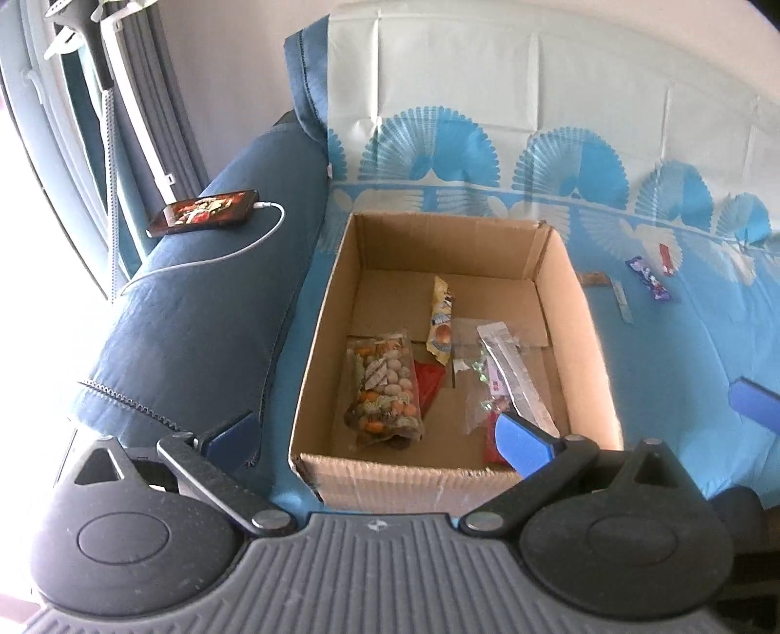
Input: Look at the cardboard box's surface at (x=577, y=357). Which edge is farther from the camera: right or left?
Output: the left edge
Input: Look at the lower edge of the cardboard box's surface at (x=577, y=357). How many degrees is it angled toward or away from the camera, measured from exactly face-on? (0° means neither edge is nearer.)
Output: toward the camera by 5°
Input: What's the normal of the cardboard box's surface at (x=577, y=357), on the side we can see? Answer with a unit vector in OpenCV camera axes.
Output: (-1.00, -0.05, 0.08)
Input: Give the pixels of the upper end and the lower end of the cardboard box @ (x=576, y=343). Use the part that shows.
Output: (x=540, y=235) and (x=599, y=455)
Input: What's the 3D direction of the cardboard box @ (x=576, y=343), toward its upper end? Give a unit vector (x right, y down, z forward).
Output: (0.08, -0.75, 0.66)
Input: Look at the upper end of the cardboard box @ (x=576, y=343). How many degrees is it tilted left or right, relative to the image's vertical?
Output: left by 15°
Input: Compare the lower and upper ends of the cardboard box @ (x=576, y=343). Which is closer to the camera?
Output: the lower end
